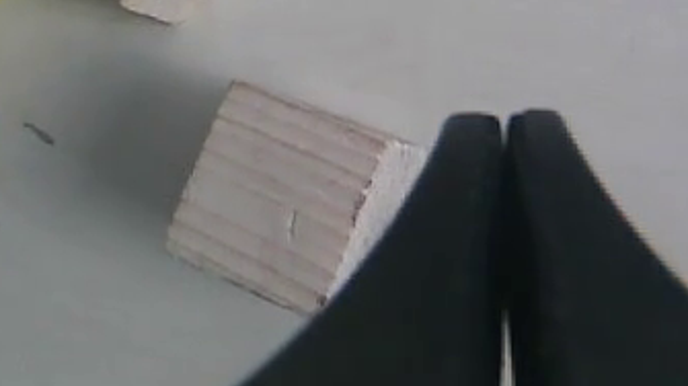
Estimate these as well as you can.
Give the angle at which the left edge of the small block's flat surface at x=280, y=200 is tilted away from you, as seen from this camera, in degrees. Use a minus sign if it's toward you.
22

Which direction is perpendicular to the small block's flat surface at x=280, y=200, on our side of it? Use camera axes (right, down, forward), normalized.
x=-0.31, y=-0.04, z=-0.95

